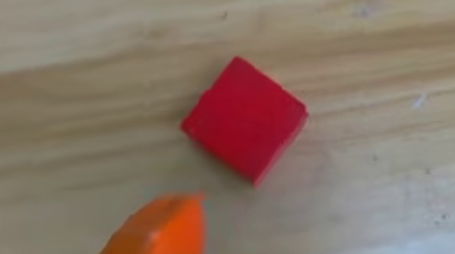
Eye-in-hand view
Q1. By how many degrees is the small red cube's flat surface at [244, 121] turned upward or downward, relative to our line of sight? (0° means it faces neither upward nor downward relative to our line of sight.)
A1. 8° up

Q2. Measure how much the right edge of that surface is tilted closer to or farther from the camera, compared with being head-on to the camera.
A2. 4° closer

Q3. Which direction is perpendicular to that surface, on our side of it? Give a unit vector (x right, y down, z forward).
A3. (-0.09, -0.13, -0.99)

